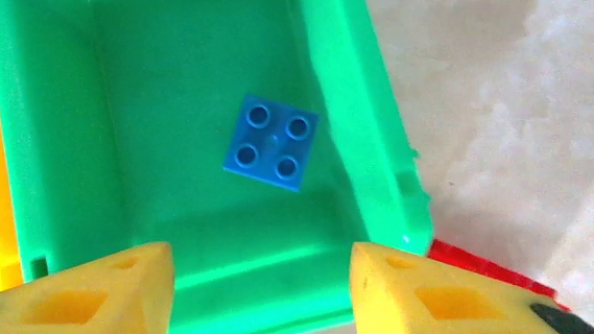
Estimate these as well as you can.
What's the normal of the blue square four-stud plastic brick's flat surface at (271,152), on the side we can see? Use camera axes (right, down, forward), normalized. [0.12, 0.10, -0.99]
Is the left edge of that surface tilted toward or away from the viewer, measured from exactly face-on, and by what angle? toward by 4 deg
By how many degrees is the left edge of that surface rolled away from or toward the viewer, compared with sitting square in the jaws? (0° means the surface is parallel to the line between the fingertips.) toward by 2 deg
